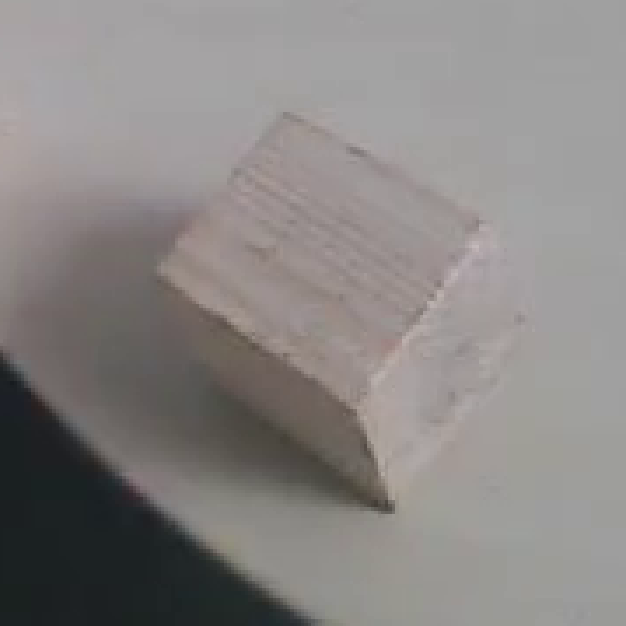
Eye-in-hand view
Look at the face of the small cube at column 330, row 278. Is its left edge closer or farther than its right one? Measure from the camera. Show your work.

Normal (right, down, forward): (-0.18, -0.44, -0.88)
Result: Farther.

